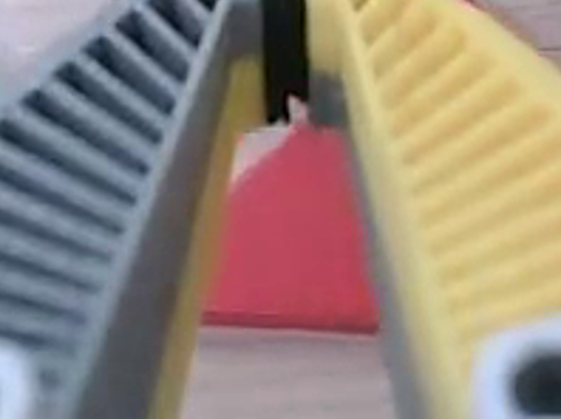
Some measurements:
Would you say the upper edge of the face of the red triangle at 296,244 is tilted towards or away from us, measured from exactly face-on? away from us
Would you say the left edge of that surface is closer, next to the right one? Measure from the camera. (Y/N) N
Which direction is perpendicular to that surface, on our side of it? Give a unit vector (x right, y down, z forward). (-0.18, -0.22, -0.96)
